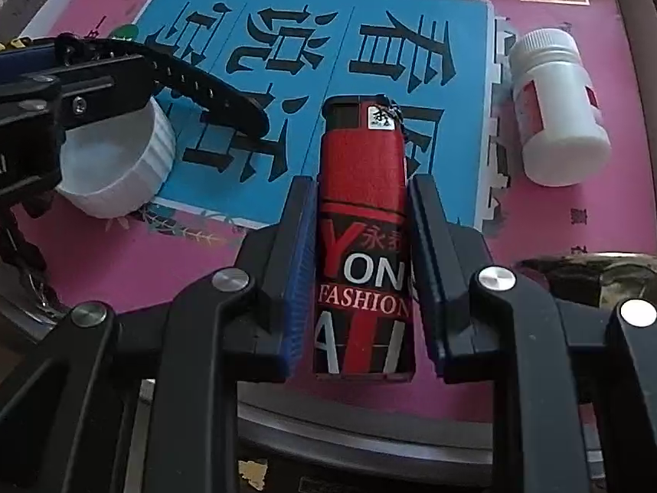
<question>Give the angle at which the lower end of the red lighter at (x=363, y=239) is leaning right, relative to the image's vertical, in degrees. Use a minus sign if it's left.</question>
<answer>0</answer>
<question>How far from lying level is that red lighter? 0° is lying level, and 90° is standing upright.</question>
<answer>4°</answer>
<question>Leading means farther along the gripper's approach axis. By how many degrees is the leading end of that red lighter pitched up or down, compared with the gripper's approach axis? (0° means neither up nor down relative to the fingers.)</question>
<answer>up by 39°</answer>
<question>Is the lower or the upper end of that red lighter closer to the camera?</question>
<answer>lower</answer>
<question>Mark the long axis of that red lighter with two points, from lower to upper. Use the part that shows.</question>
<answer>(x=362, y=381) and (x=364, y=96)</answer>
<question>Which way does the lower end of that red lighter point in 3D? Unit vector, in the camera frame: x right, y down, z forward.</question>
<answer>[-0.04, 0.97, -0.25]</answer>
